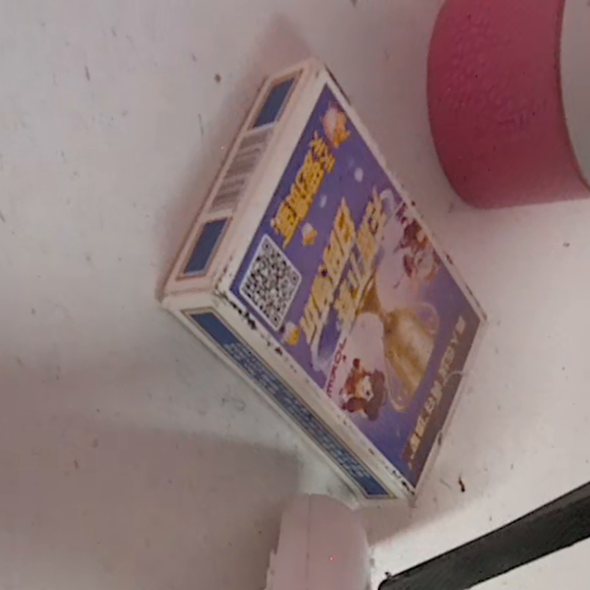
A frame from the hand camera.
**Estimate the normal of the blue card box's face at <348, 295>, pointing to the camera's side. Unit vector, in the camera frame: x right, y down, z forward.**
x=0.72, y=-0.03, z=-0.70

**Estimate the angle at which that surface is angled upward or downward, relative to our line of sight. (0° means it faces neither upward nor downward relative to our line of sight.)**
up by 2°

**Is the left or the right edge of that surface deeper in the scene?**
right

